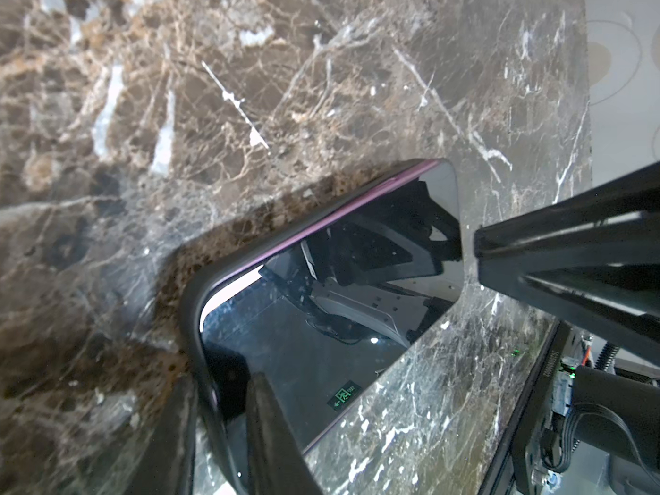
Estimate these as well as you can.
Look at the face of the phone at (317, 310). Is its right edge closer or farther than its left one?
Farther

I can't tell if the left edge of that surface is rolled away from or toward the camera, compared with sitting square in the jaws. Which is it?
Toward the camera

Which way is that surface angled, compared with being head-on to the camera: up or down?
Down

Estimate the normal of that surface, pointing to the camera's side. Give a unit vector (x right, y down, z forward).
[0.76, 0.11, -0.64]

